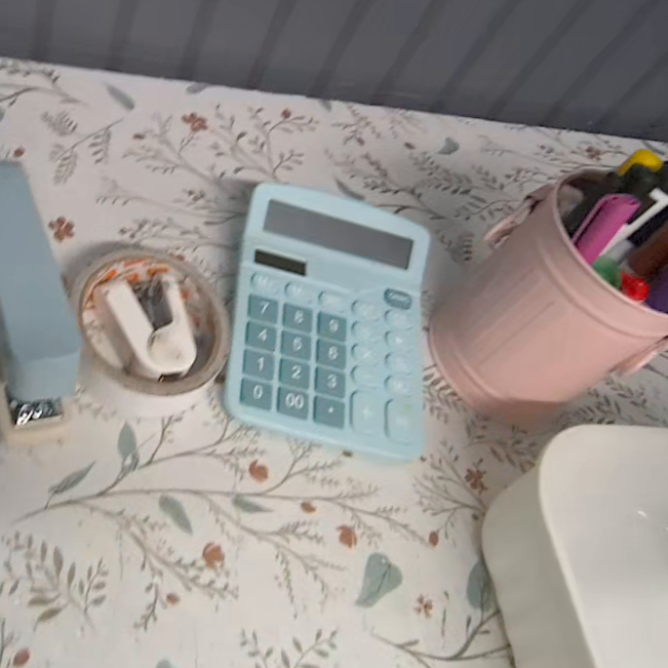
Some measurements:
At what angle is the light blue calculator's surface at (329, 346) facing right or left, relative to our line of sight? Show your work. Normal (right, down, forward): x=0.45, y=-0.42, z=-0.78
Result: Right by 29 degrees
